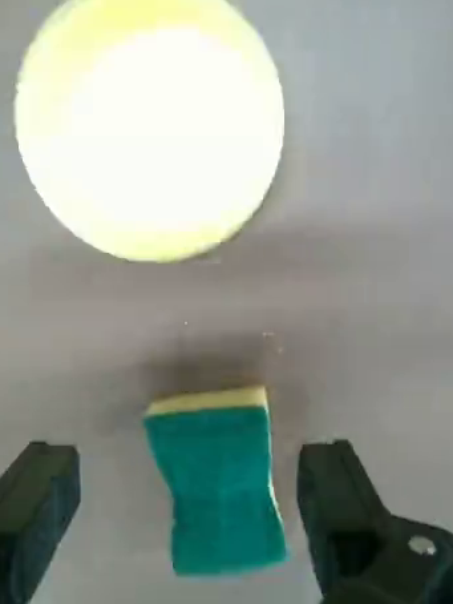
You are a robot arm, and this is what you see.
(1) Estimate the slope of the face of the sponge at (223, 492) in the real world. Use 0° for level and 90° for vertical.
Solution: 3°
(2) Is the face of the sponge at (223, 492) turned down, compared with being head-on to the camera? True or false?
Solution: true
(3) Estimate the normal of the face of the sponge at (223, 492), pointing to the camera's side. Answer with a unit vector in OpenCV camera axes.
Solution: x=-0.05, y=0.21, z=-0.98
